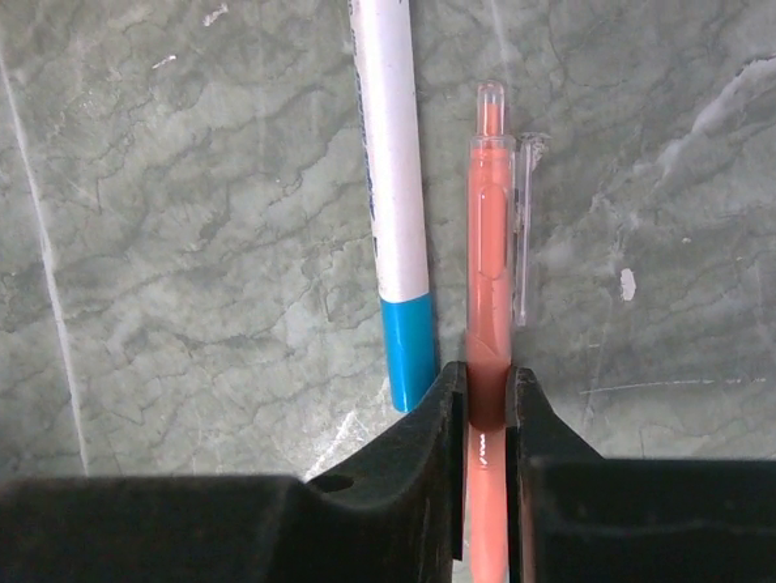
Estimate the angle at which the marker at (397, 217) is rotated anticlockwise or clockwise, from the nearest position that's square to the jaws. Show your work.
Ends: upper (379, 0); lower (414, 410)
Axis, lower to upper (right, down, forward): (-0.09, -0.96, -0.26)
Fingers: (0.15, -0.74, 0.65)
Result: 2° anticlockwise

